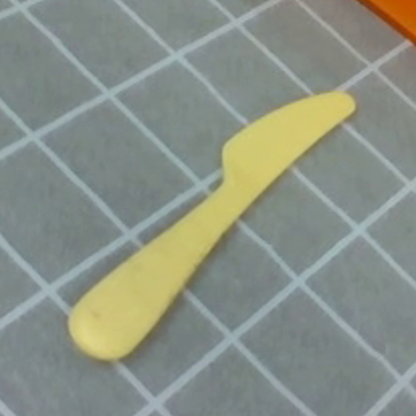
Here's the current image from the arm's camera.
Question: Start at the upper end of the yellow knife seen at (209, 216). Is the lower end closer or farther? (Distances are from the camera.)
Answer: closer

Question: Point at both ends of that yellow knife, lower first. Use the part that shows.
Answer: (86, 354) and (332, 79)

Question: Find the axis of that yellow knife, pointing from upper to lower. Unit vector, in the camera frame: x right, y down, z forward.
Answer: (-0.46, 0.51, -0.73)

